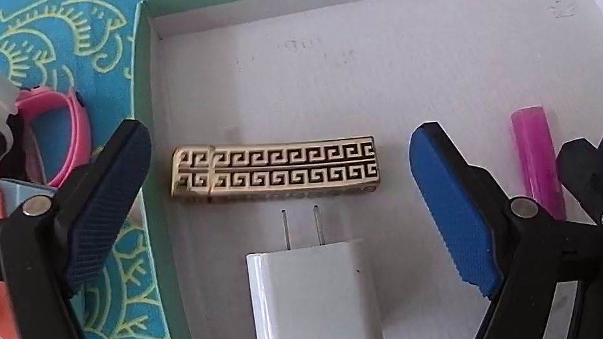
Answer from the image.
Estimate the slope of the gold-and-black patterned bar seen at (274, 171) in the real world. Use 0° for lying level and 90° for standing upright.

1°

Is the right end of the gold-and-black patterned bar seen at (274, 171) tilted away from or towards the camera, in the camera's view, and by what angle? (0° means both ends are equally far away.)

away from the camera by 1°

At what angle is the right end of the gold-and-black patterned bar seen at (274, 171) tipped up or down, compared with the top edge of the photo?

up by 3°

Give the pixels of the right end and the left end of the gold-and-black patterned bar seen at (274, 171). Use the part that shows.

(379, 162) and (170, 173)

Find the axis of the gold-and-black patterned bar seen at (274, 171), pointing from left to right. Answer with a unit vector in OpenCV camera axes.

[0.99, -0.07, 0.08]

